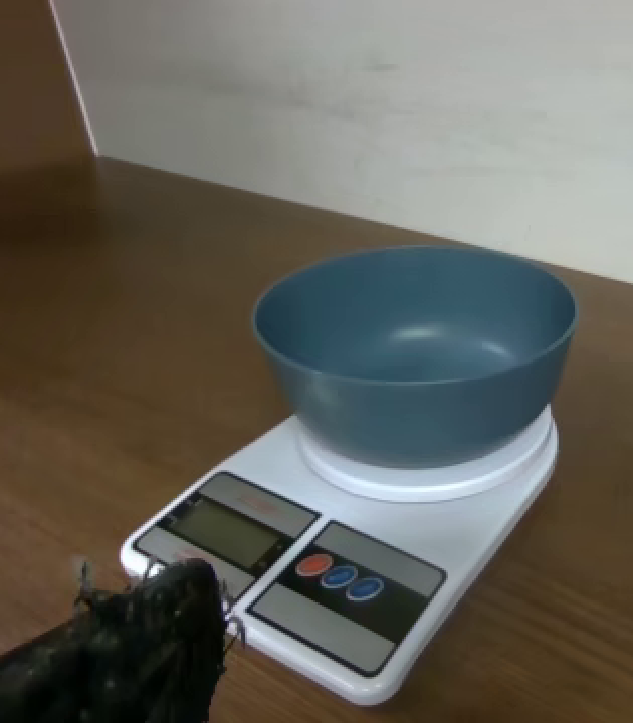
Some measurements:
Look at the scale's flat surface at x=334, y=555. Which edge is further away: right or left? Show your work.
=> Normal (right, down, forward): [-0.16, -0.82, -0.55]
Result: The left edge
